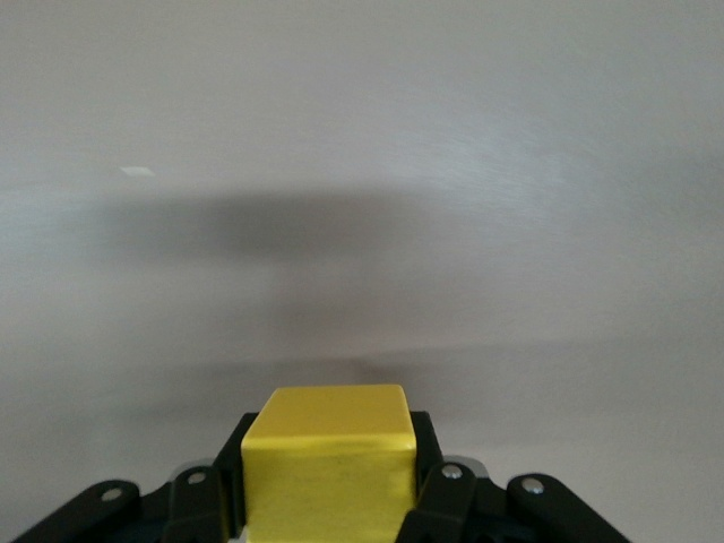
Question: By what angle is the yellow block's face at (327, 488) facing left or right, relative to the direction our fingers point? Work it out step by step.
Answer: Normal (right, down, forward): (-0.01, 0.18, -0.98)
Fingers: (0.00, -0.11, 0.99)
Result: 1 degree left

